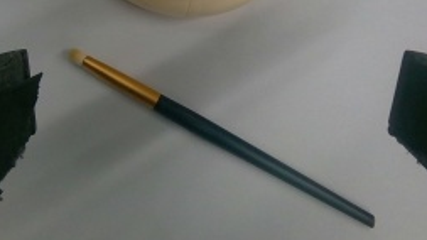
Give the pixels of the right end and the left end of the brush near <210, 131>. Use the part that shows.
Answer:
<374, 223> and <70, 52>
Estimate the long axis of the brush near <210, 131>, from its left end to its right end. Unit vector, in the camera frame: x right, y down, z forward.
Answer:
[0.86, 0.47, 0.22]
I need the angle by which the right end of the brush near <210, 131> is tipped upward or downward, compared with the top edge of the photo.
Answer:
downward by 29 degrees
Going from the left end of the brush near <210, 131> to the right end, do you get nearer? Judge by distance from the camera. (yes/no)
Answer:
no
